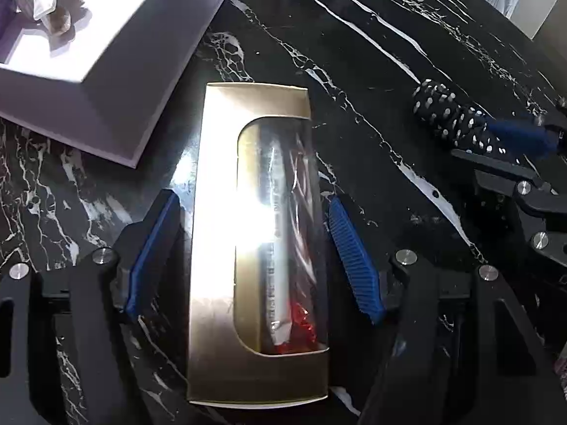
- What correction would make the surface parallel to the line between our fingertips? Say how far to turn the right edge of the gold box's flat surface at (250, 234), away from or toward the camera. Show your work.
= Normal (right, down, forward): [0.17, -0.19, -0.97]
Line between the fingertips: [0.99, -0.01, 0.12]
Result: turn it 3° toward the camera
